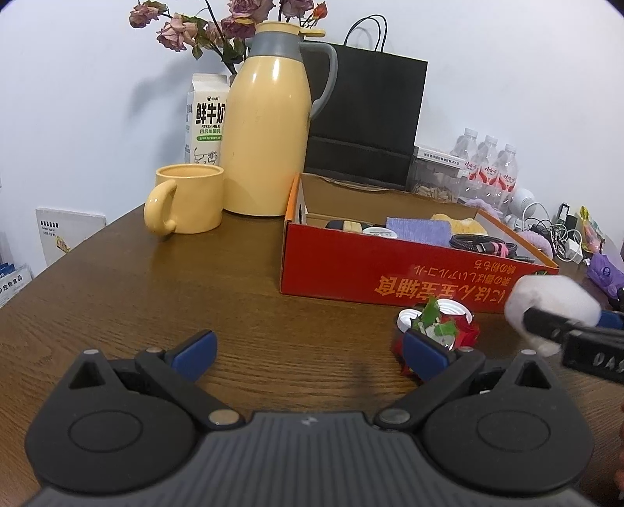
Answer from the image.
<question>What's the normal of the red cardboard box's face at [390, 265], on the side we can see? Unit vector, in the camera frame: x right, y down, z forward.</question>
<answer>x=-0.01, y=0.48, z=-0.87</answer>
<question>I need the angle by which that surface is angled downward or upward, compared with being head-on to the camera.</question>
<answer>down by 32°</answer>
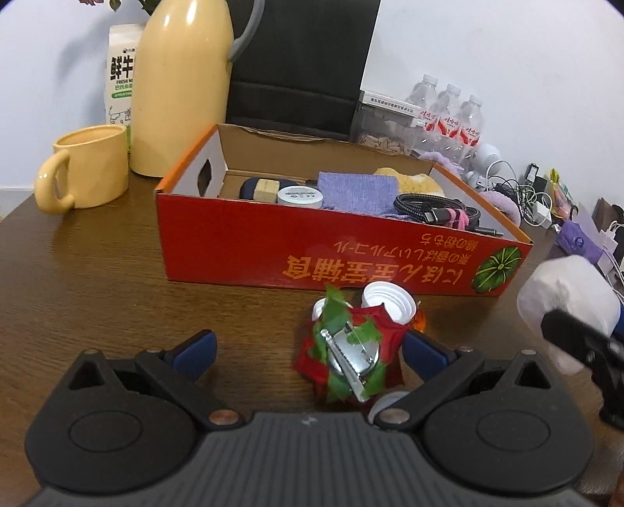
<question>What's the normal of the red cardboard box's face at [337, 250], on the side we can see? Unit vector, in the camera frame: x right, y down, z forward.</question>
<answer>x=0.13, y=0.62, z=-0.77</answer>
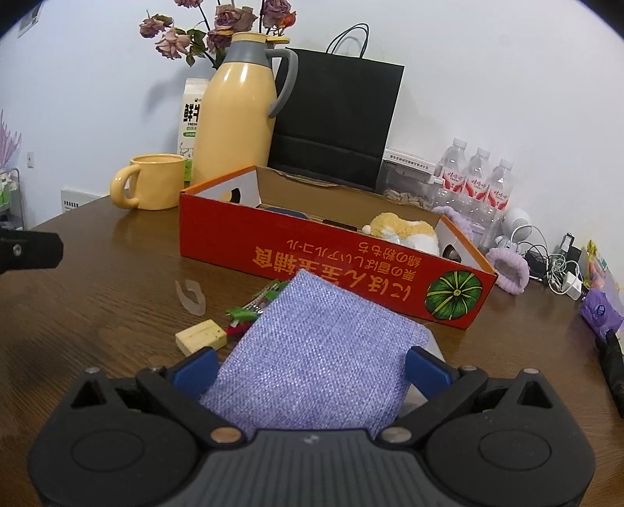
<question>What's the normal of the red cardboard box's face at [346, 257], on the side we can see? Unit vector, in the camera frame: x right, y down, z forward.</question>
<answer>x=-0.16, y=0.43, z=-0.89</answer>
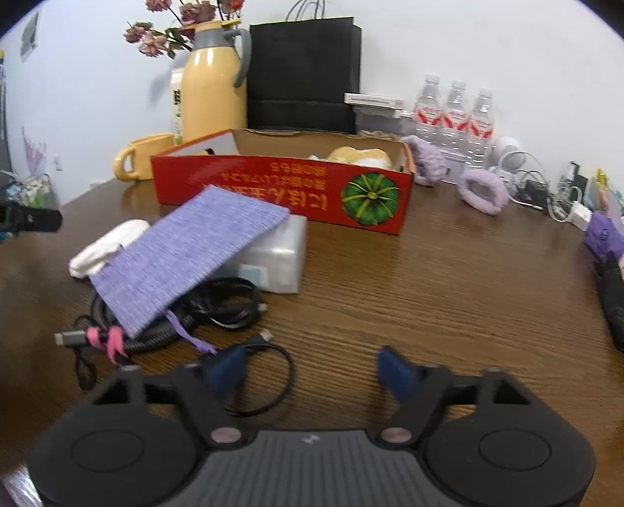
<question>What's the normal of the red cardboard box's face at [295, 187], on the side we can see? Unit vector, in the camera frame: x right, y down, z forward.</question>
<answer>x=-0.25, y=0.54, z=-0.80</answer>
